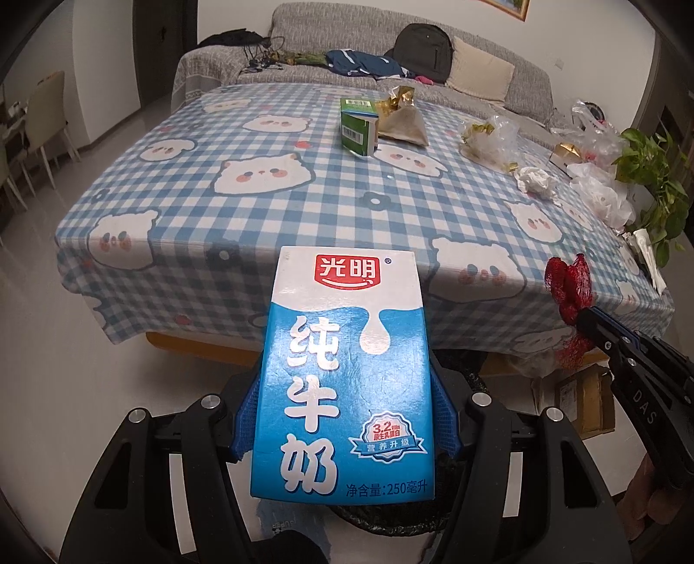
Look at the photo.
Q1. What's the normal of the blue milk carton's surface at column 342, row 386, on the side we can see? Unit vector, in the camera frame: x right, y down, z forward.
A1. [0.05, -0.57, -0.82]

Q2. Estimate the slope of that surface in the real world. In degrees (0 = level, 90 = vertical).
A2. 5 deg

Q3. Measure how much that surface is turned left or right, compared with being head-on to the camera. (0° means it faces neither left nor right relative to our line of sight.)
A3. right by 2 deg

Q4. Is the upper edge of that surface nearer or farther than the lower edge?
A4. farther

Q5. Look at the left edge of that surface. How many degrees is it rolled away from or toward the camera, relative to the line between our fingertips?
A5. toward by 2 deg

